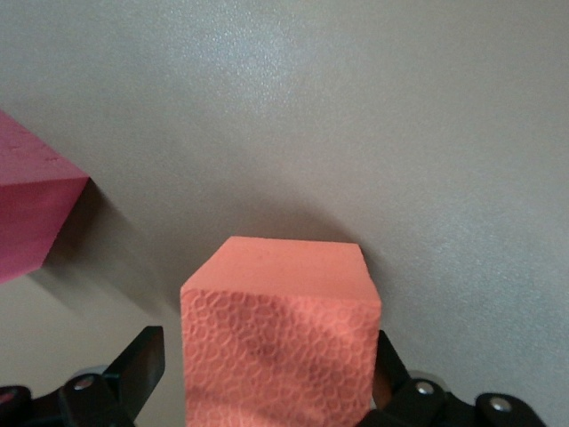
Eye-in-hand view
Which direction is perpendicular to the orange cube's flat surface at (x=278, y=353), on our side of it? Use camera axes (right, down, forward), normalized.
(-0.09, 0.17, -0.98)
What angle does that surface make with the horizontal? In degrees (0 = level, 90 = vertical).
2°
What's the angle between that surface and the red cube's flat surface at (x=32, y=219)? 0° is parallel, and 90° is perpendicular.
88°
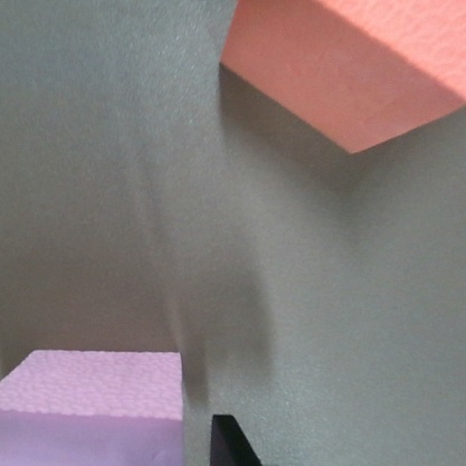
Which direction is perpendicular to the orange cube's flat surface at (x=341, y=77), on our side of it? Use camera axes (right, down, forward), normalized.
(-0.60, 0.80, -0.10)
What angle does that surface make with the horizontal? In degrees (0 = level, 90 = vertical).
89°
